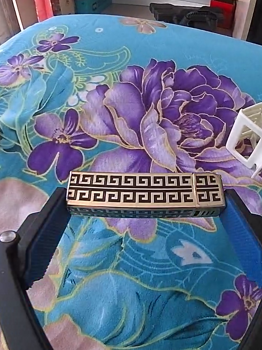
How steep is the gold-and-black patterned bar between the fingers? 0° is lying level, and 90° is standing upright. 1 degree
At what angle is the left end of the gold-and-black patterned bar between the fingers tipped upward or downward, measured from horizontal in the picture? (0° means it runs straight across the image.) 1 degree downward
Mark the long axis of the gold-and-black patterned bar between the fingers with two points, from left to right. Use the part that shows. x=65, y=195 and x=226, y=193
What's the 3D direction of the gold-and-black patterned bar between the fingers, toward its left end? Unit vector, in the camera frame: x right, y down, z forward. [-1.00, 0.00, 0.04]
